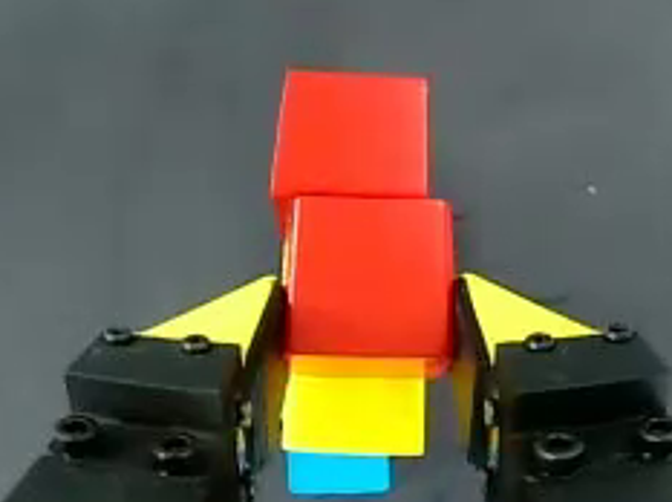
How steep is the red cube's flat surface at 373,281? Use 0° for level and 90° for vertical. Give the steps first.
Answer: Normal (right, down, forward): (-0.03, -0.23, -0.97)
Up: (-0.03, -0.33, -0.94)
Result: 6°
